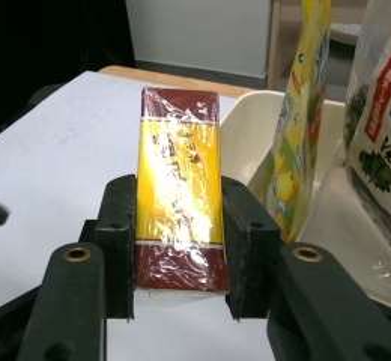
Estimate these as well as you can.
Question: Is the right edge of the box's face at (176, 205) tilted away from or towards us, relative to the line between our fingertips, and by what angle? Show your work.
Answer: Normal (right, down, forward): x=0.11, y=-0.43, z=-0.90
Line between the fingertips: x=0.99, y=0.01, z=0.16
Result: 2 deg towards.

